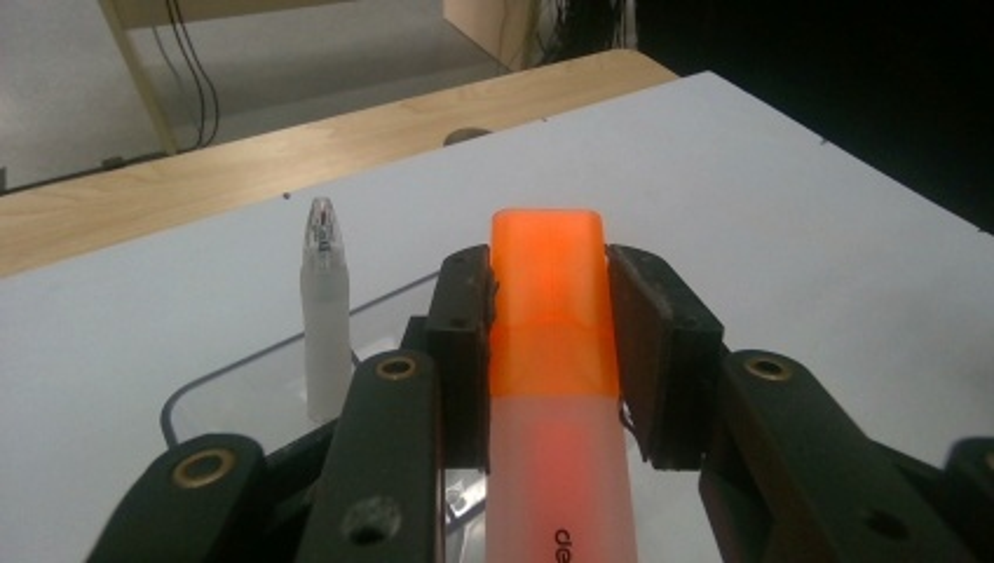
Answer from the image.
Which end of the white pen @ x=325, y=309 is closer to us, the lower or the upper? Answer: The upper end
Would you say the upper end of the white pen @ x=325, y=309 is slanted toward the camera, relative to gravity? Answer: No
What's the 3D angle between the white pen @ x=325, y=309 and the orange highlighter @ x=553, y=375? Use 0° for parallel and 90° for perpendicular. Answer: 50°
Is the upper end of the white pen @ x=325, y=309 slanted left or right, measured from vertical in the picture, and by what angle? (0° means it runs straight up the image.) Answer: Left by 2°
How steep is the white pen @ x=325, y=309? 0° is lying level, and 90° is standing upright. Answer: 56°
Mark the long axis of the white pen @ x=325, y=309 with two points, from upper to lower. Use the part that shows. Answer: x=321, y=198 and x=330, y=422
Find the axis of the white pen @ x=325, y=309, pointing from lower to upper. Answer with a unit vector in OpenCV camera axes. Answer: x=0.05, y=-0.96, z=-0.26
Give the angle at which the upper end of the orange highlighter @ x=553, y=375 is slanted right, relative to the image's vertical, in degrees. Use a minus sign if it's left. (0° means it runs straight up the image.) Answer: -2
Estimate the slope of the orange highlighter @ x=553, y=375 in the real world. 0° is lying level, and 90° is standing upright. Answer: 6°
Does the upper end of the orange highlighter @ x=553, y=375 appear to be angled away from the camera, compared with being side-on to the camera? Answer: Yes
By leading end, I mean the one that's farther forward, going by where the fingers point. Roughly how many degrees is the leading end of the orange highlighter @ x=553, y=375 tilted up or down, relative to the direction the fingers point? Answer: Up by 37°
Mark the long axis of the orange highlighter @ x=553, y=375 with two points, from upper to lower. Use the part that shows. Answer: x=546, y=207 and x=561, y=562
